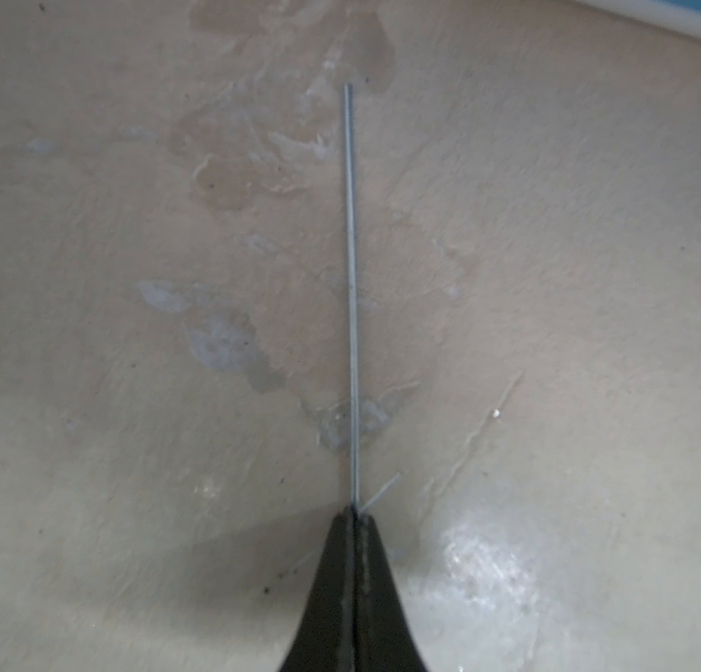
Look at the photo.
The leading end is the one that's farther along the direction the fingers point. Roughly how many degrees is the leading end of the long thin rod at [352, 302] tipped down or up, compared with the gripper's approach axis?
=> up by 66 degrees
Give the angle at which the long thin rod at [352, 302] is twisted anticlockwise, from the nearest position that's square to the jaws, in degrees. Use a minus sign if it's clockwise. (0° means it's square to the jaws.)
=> 1
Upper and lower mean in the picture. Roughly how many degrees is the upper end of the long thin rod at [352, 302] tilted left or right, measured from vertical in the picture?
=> left by 1 degree
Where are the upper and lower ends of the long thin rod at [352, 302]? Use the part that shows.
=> [347, 83] and [356, 509]
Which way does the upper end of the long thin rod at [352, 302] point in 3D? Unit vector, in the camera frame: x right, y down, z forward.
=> (-0.02, -1.00, -0.07)
